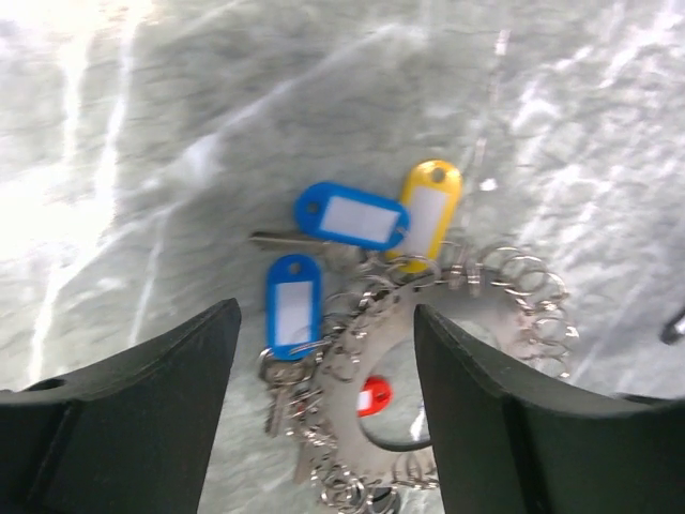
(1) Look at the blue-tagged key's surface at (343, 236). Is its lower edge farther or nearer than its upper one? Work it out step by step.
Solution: Normal (right, down, forward): x=0.35, y=0.39, z=-0.85
Result: farther
